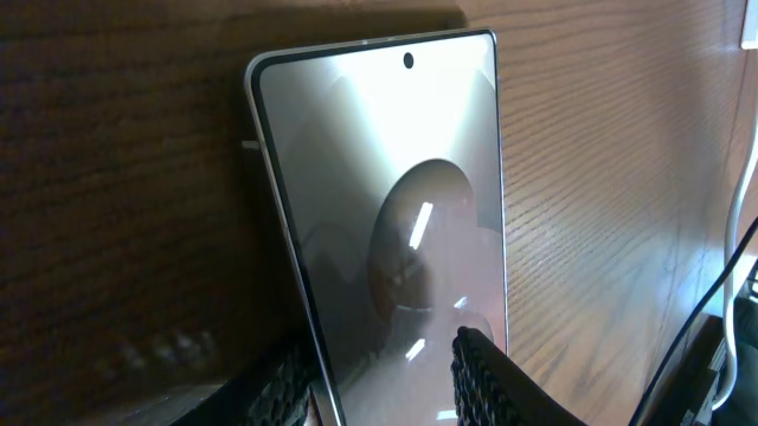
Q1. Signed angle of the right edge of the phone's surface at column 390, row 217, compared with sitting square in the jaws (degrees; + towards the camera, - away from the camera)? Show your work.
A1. Normal (right, down, forward): [0.63, 0.17, -0.76]
Line between the fingertips: [1.00, 0.01, -0.01]
Result: -39

